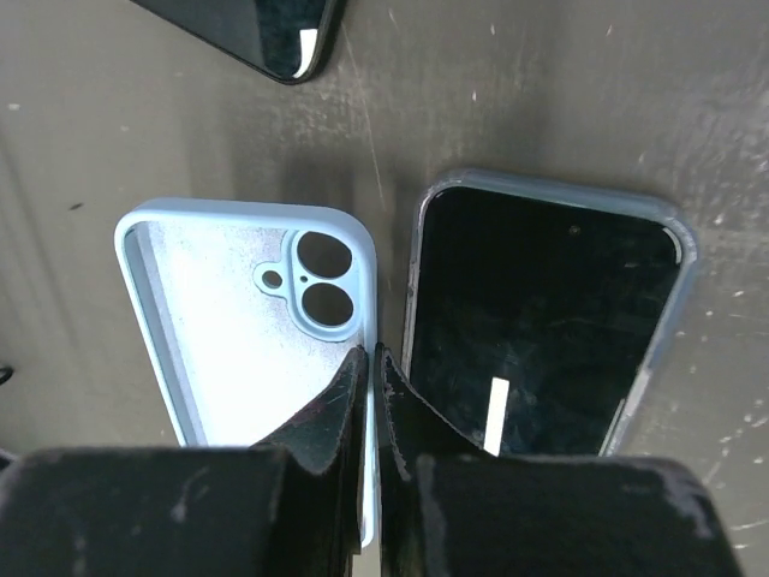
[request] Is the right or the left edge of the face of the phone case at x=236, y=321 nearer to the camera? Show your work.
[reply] Normal (right, down, forward): x=-0.14, y=0.52, z=-0.84
Result: the right edge
